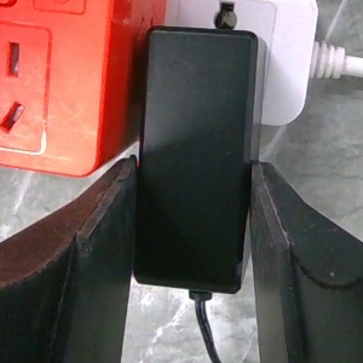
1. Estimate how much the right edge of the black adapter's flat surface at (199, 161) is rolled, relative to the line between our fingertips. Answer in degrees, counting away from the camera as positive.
-3
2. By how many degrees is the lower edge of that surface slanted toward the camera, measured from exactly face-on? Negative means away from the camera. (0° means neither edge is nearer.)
-9
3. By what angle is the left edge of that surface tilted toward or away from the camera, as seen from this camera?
6° away.
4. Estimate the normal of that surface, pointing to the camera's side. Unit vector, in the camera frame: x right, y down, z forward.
(-0.13, 0.18, -0.97)
